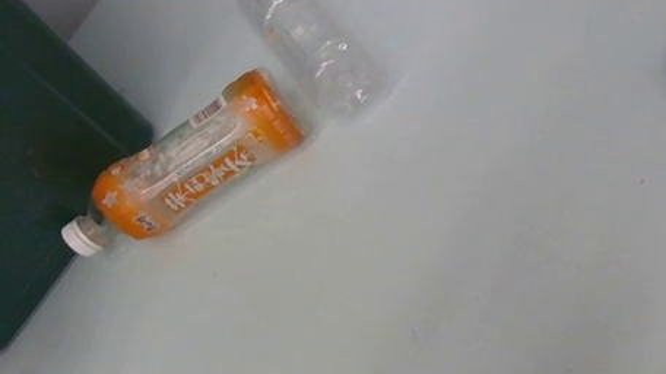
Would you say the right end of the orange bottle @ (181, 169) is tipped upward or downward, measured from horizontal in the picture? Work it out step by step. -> Ends: right (284, 98); left (70, 247)
Result: Up
